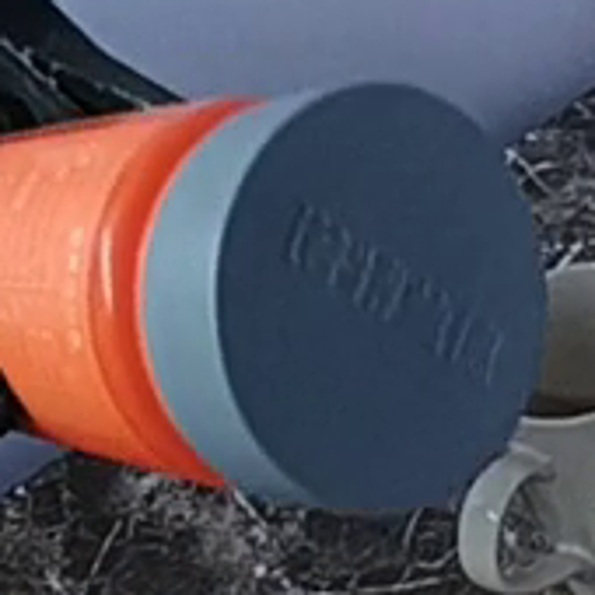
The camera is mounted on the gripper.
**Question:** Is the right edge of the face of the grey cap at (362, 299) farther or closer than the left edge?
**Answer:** farther

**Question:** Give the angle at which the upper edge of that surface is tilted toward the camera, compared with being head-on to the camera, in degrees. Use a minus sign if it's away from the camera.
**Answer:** -1

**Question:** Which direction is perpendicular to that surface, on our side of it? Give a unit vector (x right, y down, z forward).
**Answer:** [0.53, -0.02, -0.85]

